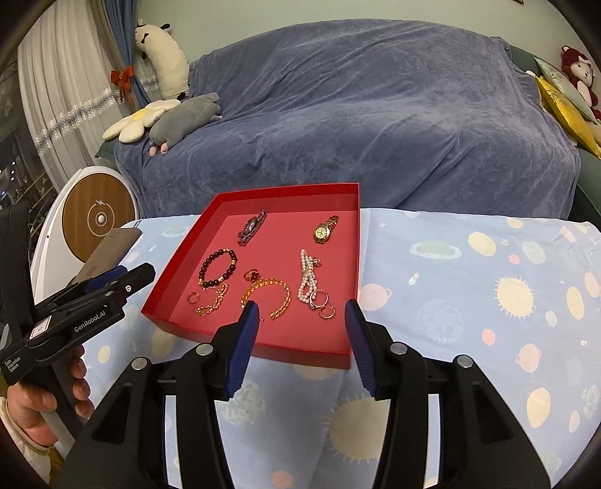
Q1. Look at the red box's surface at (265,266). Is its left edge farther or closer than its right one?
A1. farther

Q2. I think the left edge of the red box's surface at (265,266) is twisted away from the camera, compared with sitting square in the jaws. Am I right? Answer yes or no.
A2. yes

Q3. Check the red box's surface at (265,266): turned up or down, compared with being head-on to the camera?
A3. up

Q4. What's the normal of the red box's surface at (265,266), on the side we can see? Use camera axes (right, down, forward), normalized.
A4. [-0.19, -0.70, -0.69]

